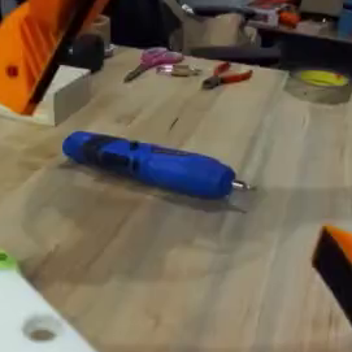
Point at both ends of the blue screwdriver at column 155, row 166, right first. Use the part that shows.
column 250, row 190 and column 63, row 142
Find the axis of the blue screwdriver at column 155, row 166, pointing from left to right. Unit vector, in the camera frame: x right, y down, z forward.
(0.92, 0.25, -0.30)
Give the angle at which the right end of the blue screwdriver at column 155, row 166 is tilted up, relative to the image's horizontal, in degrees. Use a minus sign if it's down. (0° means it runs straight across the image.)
-14
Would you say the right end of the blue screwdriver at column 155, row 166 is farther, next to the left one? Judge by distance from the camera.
nope
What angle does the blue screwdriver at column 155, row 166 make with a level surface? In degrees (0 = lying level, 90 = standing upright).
2°
